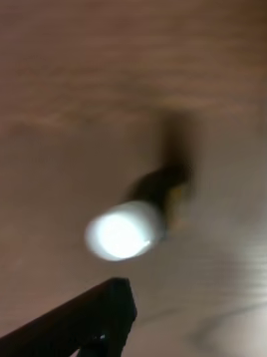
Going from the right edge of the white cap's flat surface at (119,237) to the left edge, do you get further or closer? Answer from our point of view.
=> Further.
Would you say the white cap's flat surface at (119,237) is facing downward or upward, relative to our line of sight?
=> Downward.
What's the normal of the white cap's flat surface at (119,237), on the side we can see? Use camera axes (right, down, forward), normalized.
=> [-0.40, 0.14, -0.90]
